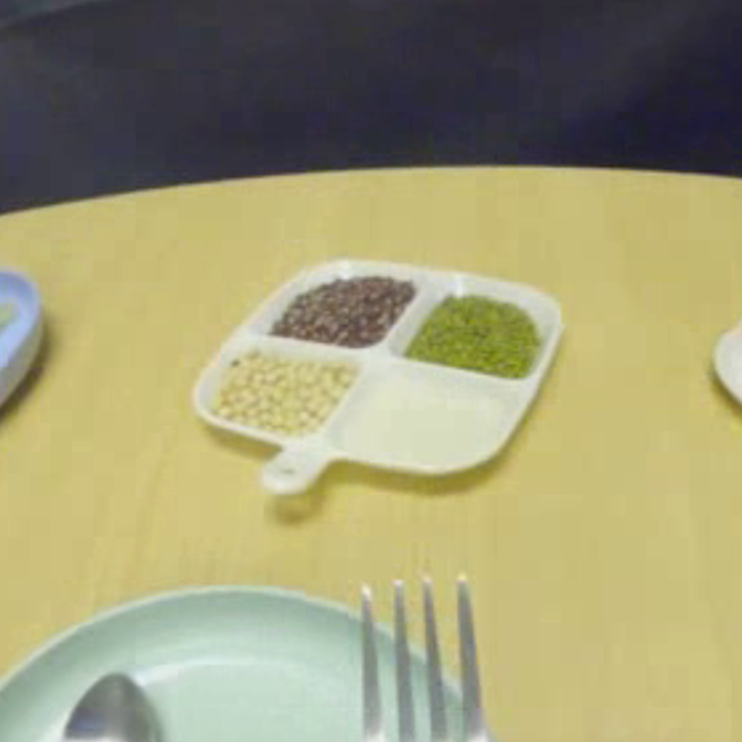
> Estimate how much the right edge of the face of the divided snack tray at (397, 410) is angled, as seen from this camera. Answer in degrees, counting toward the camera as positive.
5
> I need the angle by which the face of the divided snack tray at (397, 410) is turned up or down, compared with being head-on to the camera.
47 deg up
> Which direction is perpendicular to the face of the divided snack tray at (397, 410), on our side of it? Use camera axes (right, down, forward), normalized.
x=-0.08, y=-0.77, z=-0.64
